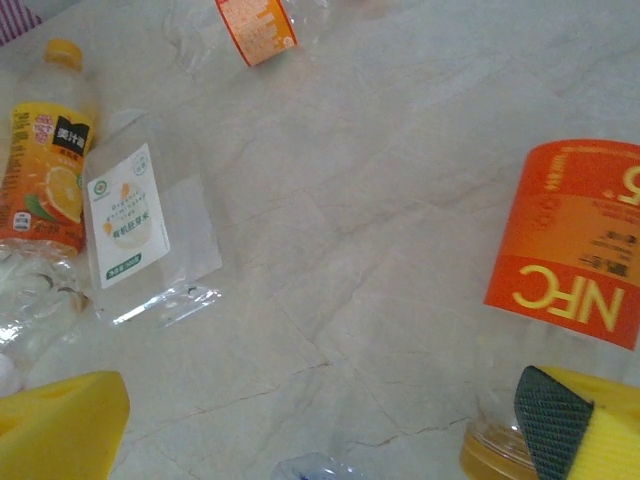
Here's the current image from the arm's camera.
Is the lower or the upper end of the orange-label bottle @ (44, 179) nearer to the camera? the lower end
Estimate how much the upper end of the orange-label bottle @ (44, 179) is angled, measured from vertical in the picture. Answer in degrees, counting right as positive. 3
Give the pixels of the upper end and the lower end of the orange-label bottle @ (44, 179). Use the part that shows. (48, 103) and (41, 253)
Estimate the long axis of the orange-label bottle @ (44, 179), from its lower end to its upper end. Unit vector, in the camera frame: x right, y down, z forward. (-0.13, -0.96, 0.25)
